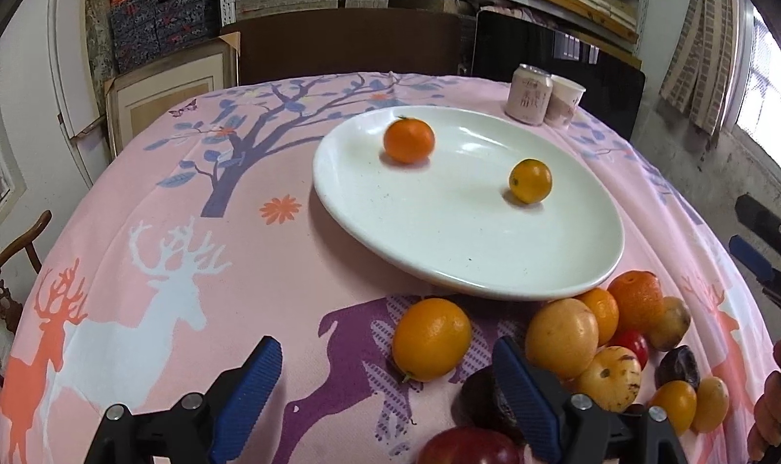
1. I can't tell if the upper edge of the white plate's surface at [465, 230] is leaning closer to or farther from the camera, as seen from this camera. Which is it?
Farther
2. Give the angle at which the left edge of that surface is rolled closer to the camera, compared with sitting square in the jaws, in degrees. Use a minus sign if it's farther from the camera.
2
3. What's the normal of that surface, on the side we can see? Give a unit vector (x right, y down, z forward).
[0.07, -0.74, -0.67]
